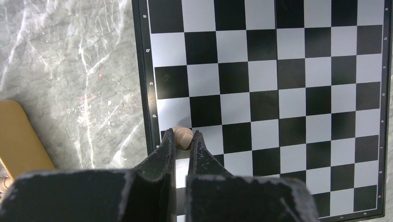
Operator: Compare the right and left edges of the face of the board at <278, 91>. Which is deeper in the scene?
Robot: right
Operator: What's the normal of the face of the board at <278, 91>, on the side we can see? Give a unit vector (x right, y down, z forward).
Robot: x=0.14, y=0.10, z=-0.99
